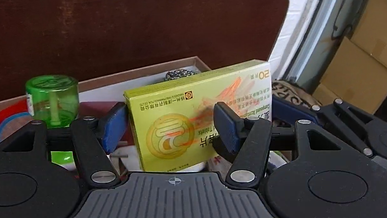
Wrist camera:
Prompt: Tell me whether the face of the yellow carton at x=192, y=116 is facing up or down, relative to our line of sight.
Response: Down

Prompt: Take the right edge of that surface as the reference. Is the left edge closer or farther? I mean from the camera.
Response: Closer

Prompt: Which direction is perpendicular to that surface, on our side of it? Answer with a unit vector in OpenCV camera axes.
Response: (0.45, 0.30, -0.84)

